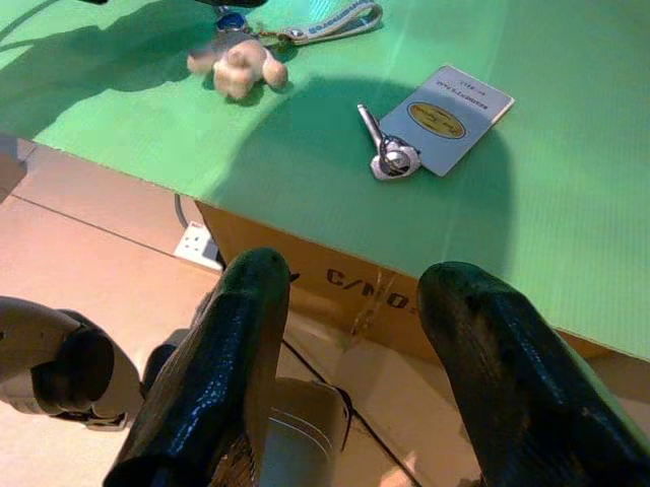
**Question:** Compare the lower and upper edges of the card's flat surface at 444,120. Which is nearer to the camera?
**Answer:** Lower.

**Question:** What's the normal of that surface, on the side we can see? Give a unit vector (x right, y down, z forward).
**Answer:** (0.03, -0.45, -0.89)

